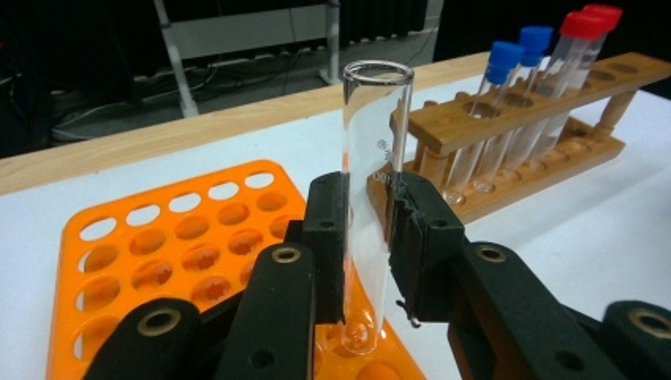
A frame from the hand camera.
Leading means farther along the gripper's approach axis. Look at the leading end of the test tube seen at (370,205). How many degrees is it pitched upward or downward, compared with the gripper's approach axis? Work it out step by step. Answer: Ends: lower (361,354); upper (379,60)
Axis, upper to lower (right, down, forward): x=0.01, y=0.84, z=0.54
Fingers: x=0.00, y=-0.30, z=0.95
Result: 75° downward
